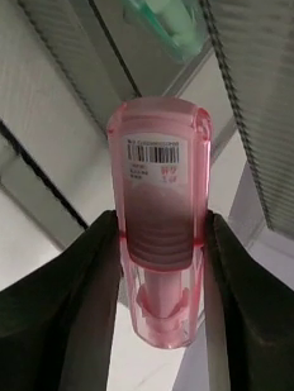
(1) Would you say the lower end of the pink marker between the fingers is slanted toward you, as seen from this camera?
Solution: no
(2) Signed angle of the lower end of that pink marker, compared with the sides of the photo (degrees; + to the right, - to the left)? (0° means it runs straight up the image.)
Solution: 2
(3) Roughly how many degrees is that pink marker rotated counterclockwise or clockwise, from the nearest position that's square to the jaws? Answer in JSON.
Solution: {"direction": "CCW", "degrees": 1}
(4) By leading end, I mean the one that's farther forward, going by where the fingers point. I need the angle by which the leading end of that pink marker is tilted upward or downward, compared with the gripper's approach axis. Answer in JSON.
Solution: {"direction": "up", "degrees": 71}
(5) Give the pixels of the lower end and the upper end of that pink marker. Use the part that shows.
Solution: 167,347 and 160,97
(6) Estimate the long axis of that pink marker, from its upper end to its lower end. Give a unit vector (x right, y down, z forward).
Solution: x=0.04, y=0.81, z=0.58
